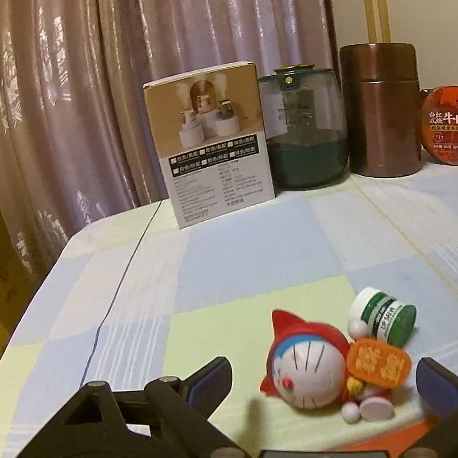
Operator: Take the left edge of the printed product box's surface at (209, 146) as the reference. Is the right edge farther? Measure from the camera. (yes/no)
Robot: Yes
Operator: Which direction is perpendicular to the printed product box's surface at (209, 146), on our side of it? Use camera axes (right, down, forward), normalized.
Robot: [0.21, 0.36, -0.91]
